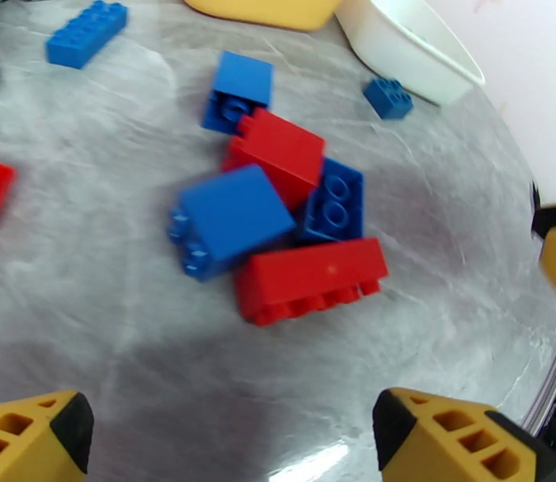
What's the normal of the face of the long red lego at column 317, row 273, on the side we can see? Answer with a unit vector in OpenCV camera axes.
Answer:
[0.38, -0.34, -0.86]
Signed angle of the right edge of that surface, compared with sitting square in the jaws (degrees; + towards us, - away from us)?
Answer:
-15
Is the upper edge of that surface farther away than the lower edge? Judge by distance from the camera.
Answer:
yes
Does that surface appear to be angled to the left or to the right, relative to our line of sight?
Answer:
right
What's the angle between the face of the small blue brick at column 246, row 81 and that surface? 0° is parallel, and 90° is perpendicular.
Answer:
2°
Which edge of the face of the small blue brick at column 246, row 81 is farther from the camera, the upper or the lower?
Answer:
upper
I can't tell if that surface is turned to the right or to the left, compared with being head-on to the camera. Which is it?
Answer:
right
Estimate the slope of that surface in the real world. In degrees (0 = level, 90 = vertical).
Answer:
0°
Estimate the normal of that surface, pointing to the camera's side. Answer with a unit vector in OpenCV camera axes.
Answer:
[0.37, -0.37, -0.85]
